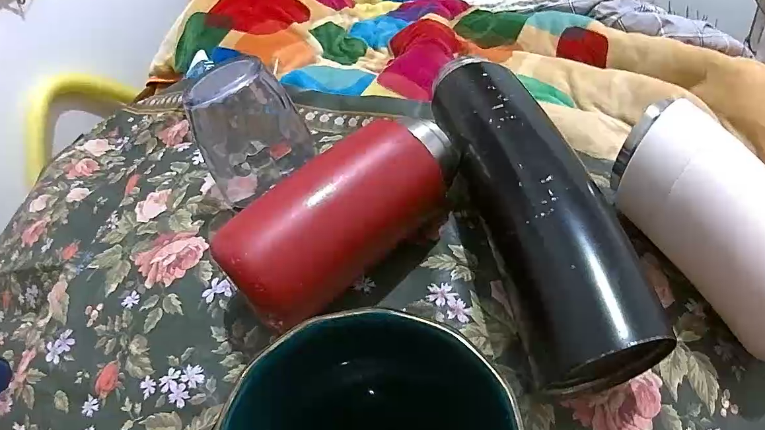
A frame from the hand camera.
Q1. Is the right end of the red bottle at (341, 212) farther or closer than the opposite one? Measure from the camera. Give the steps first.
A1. Ends: right (444, 134); left (242, 296)
Axis, left to right (right, down, forward): (0.70, -0.59, 0.40)
Result: farther

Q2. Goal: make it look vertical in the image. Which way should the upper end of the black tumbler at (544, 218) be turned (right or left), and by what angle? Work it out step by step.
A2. Ends: upper (451, 62); lower (612, 387)
Result: turn it right by 26°

